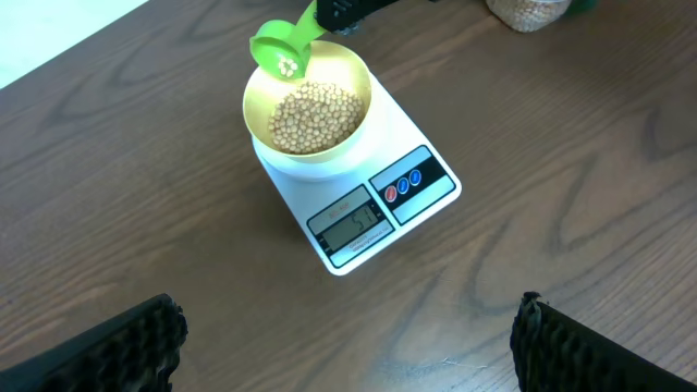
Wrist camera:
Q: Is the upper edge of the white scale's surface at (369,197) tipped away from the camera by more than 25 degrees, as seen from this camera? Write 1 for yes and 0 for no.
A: 0
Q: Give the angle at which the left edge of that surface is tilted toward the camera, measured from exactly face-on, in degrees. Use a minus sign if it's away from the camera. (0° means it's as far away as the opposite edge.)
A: 0
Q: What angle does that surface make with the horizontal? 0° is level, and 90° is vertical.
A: 7 degrees.
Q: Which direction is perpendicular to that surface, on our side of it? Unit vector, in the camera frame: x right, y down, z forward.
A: [-0.06, -0.24, -0.97]
